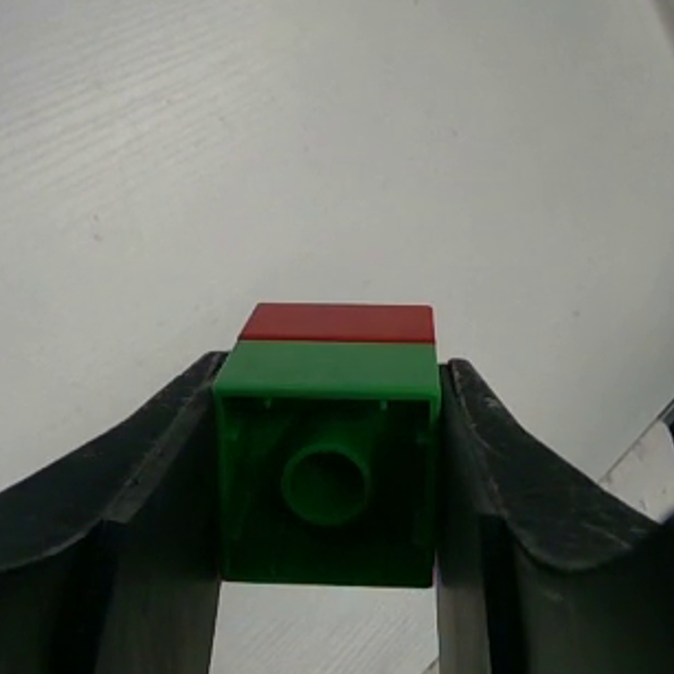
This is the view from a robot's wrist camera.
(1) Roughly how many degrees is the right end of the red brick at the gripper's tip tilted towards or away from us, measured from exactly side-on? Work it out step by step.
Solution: Ends: right (433, 324); left (240, 321)
Axis, left to right (right, down, forward): x=0.99, y=0.02, z=-0.12
Result: Towards us by 7 deg
